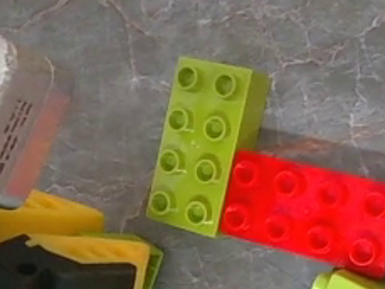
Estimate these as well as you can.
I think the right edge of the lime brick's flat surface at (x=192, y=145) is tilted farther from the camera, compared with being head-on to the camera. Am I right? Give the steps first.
Normal (right, down, forward): (-0.47, -0.09, -0.88)
Result: No
